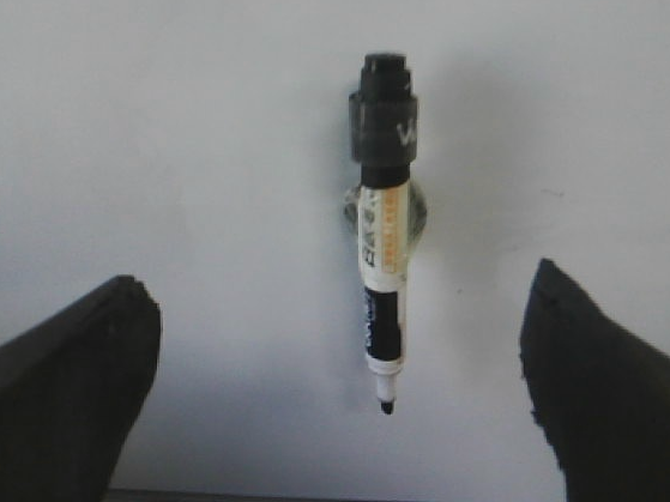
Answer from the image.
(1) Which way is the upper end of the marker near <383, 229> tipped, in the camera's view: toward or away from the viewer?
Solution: Toward the viewer
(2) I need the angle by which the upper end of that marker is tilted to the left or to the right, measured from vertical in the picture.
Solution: 0 deg
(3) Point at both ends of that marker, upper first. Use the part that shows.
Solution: <383, 53> and <385, 413>
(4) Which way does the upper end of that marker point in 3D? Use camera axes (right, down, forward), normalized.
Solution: [-0.04, -0.85, -0.52]
